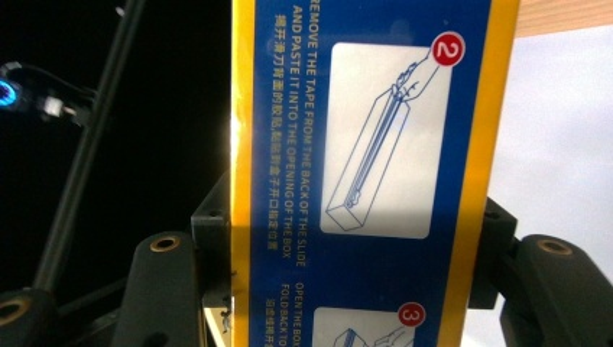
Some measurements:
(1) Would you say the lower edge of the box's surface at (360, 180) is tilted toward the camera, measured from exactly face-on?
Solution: No
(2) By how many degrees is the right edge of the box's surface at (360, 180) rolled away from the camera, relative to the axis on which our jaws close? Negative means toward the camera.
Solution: -1
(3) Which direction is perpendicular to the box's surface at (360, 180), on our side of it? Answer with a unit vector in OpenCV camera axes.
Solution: [-0.01, 0.21, -0.98]
